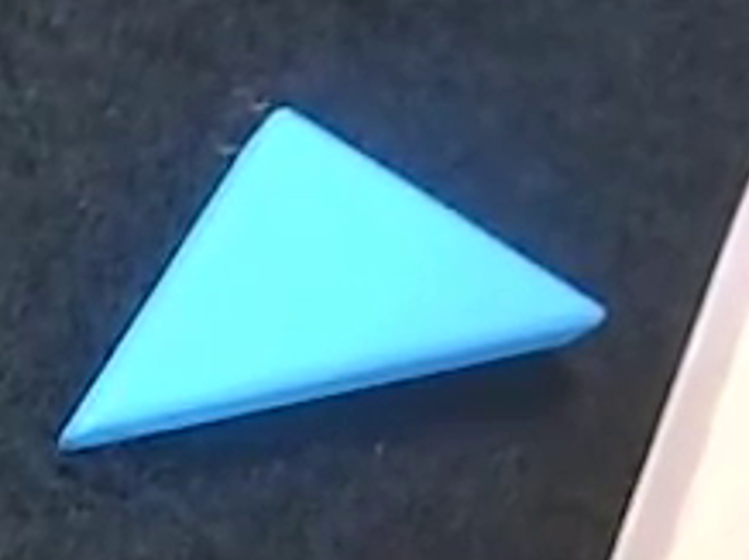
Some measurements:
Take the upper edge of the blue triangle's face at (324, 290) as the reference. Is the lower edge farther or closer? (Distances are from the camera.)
Closer.

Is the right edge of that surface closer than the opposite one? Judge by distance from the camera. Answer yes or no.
No.

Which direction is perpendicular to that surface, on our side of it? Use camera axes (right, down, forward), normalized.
(0.36, -0.26, -0.89)

